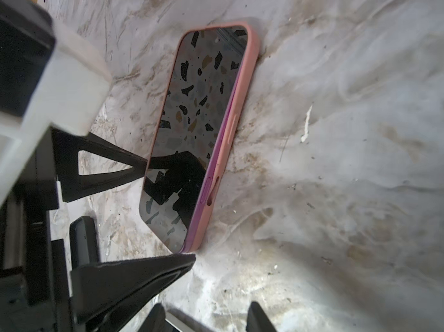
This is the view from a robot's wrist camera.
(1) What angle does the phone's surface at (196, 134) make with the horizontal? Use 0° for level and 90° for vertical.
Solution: 1°
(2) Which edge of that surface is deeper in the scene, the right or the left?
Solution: The left edge
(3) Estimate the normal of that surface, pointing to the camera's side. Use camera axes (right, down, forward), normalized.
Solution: [-0.60, -0.10, -0.79]
